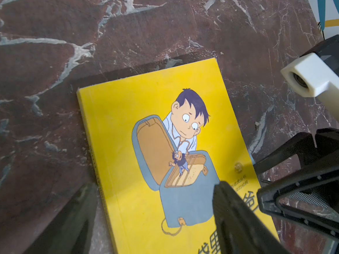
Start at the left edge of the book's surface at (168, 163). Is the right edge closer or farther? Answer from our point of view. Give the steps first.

Normal (right, down, forward): x=0.53, y=-0.03, z=-0.85
Result: Farther

